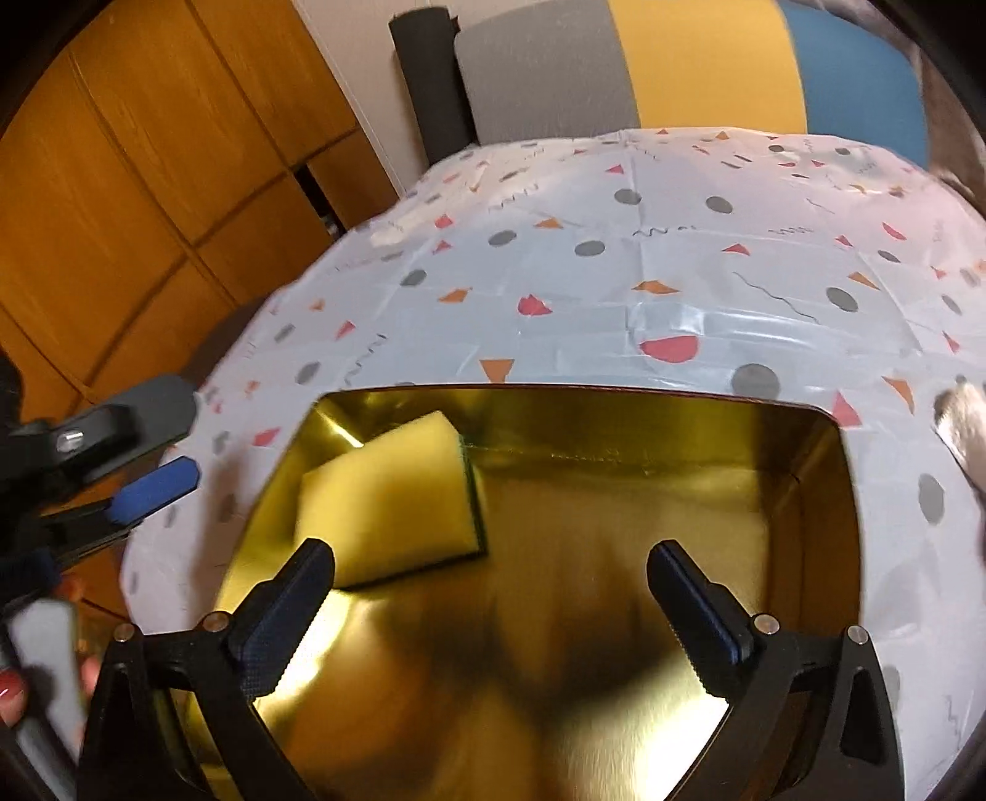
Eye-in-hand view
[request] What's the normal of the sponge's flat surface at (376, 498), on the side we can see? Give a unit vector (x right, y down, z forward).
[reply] [-0.37, -0.50, -0.78]
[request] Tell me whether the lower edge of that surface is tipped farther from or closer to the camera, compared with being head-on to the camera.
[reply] closer
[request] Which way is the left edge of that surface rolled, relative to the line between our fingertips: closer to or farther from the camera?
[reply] farther
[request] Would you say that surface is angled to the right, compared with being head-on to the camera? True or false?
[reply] false
